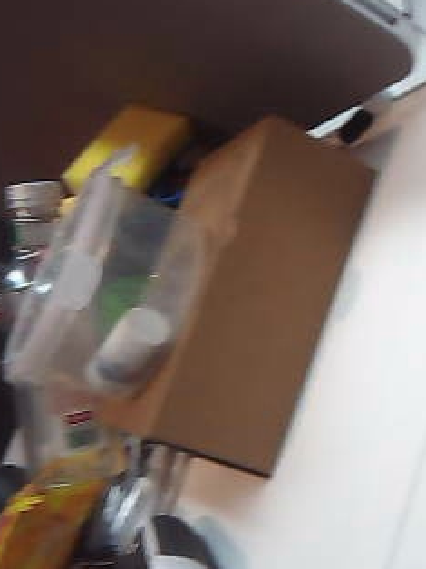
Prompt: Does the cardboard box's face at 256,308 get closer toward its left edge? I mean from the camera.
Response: yes

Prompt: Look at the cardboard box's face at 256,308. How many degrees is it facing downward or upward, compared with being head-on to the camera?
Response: up by 4°

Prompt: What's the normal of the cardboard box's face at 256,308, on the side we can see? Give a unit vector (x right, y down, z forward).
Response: x=0.32, y=-0.08, z=-0.94

